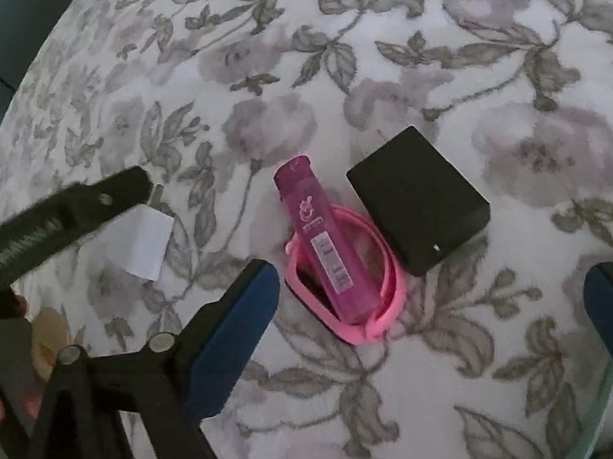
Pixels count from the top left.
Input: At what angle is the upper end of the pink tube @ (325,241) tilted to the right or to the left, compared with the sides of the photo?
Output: 28 degrees to the left
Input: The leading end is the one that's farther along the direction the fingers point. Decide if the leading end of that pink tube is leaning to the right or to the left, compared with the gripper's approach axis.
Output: to the left
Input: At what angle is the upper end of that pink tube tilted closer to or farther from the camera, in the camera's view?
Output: 25 degrees farther from the camera
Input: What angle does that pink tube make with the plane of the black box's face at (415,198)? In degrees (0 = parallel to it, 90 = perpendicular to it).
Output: 2 degrees
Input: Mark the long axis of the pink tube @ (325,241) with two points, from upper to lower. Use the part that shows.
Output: (286,161) and (369,318)
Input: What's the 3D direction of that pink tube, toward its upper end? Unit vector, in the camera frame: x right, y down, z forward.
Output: (-0.39, -0.80, 0.45)
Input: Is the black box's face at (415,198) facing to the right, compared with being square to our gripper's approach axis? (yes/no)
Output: no
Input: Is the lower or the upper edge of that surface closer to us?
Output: the lower edge
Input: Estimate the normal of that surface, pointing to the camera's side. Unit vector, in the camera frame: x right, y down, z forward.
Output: (-0.46, -0.28, -0.84)
